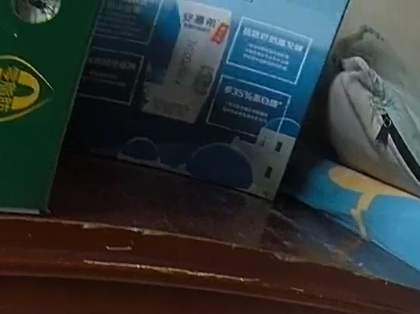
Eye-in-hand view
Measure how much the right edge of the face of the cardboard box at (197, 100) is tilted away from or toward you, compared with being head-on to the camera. 0 deg
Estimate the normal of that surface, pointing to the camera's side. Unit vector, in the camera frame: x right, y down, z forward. x=0.01, y=0.08, z=-1.00
